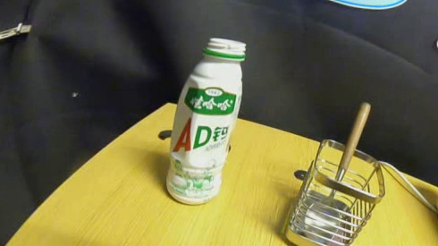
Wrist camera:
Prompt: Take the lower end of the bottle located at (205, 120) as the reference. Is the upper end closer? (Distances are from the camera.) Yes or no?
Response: yes

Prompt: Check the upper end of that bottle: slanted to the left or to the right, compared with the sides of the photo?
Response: to the right

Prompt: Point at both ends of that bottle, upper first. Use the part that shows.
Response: (230, 40) and (188, 203)

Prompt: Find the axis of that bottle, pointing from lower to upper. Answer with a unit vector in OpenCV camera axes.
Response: [0.20, -0.96, -0.21]

